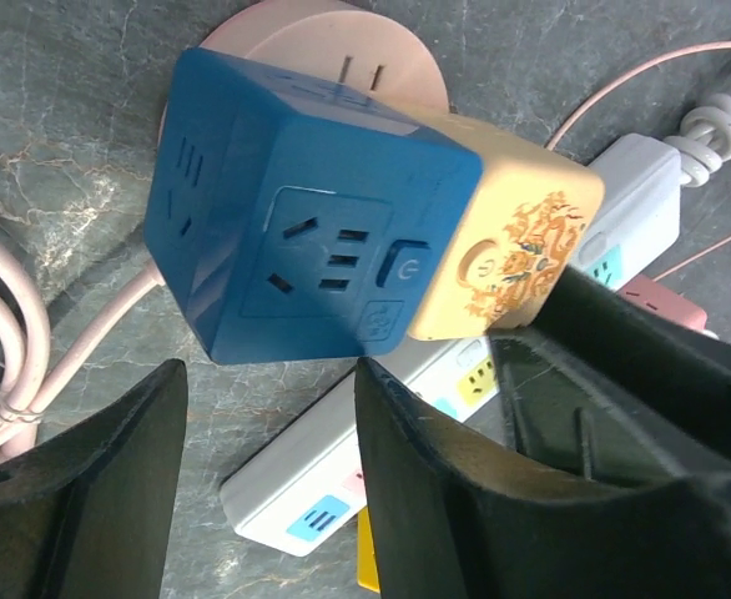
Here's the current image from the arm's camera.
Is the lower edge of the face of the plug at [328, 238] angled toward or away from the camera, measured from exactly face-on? Away.
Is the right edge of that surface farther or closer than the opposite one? Farther.
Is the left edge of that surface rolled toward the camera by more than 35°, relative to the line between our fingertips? No.
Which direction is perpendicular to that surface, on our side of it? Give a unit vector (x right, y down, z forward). x=0.54, y=0.52, z=-0.67
